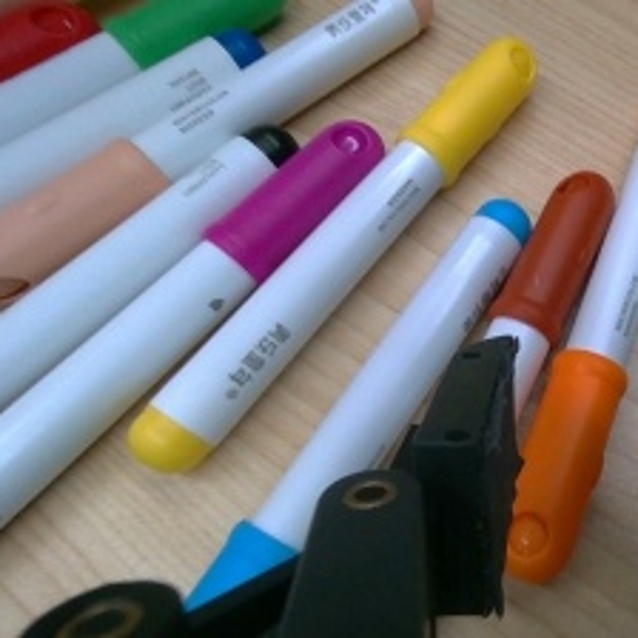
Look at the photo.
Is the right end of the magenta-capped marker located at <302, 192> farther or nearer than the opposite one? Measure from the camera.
Farther.

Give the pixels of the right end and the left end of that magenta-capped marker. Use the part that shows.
<370, 127> and <233, 260>

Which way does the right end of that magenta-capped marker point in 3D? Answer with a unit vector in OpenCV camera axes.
[0.64, -0.75, 0.19]

